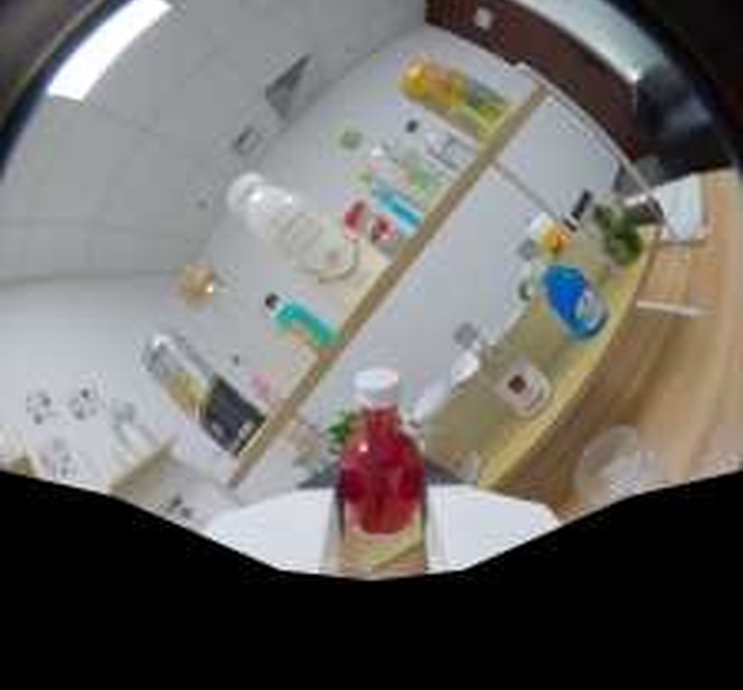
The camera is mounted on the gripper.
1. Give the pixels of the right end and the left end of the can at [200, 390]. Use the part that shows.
[252, 436] and [153, 340]
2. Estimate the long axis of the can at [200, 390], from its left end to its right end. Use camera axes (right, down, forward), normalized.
(0.80, 0.60, 0.05)
